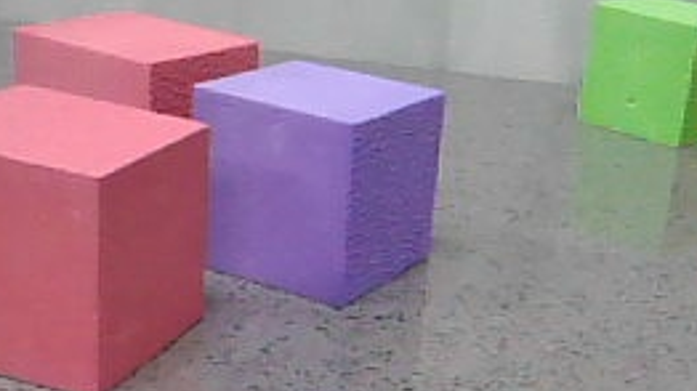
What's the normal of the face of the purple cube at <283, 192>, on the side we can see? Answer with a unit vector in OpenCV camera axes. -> x=-0.52, y=0.24, z=-0.82
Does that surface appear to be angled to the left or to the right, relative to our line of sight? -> To the left.
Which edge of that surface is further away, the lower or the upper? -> The lower edge.
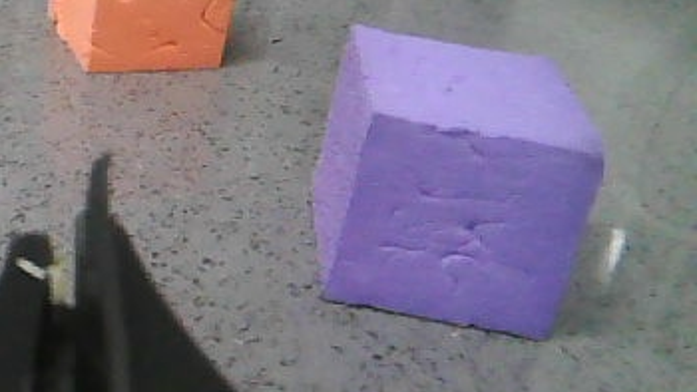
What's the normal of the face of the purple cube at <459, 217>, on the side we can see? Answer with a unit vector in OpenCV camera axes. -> x=0.07, y=0.51, z=-0.86
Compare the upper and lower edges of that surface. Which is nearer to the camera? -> The upper edge.
